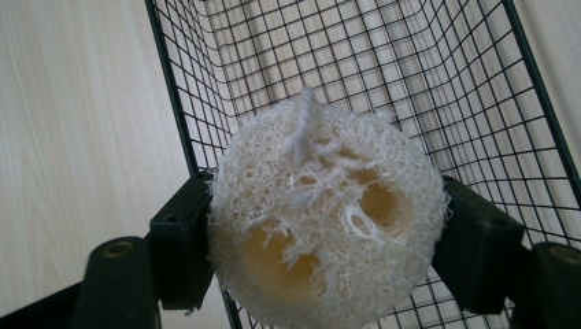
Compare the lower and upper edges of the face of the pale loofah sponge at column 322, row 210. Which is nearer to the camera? The upper edge.
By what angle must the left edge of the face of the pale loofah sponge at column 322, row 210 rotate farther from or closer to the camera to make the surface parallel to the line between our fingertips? Turn it closer to the camera by 2°.
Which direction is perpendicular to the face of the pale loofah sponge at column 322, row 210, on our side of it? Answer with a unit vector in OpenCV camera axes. (-0.03, 0.14, -0.99)
